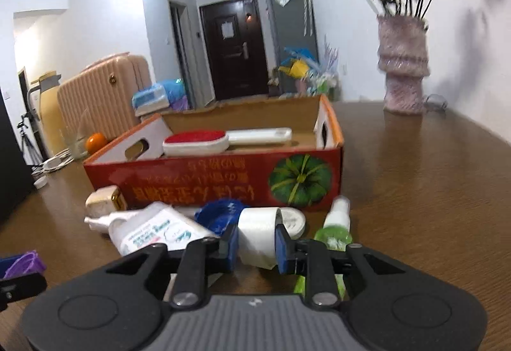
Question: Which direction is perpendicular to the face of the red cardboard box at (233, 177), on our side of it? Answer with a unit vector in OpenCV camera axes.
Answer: x=-0.18, y=0.53, z=-0.83

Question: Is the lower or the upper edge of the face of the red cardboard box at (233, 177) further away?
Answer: Lower

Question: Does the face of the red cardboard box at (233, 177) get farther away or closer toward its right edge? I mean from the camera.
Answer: Closer

